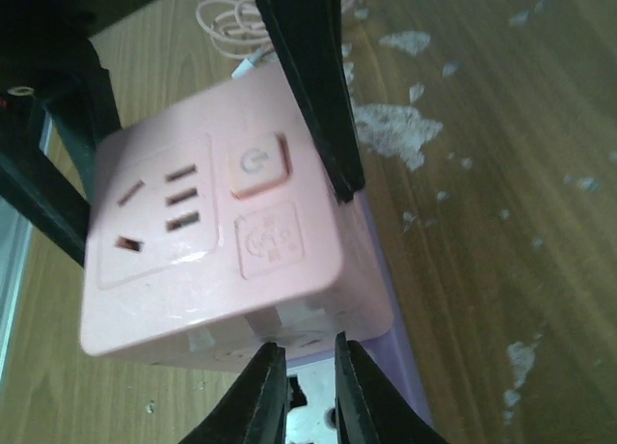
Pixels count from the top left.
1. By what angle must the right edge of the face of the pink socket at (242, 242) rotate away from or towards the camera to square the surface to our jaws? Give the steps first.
Normal (right, down, forward): (-0.34, -0.39, -0.86)
Line between the fingertips: (1.00, -0.01, -0.01)
Result: Turn it 19 degrees away from the camera.
